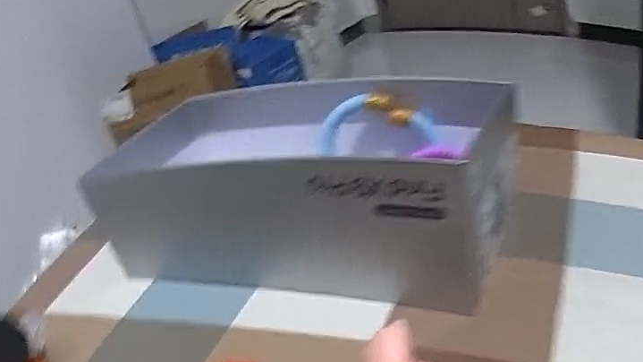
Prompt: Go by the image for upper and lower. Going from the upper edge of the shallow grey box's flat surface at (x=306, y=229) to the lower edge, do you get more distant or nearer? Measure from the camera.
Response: more distant

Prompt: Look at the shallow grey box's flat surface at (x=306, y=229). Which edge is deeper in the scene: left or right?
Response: left

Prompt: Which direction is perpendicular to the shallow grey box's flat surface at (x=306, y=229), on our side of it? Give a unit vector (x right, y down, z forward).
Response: [-0.42, 0.47, -0.77]

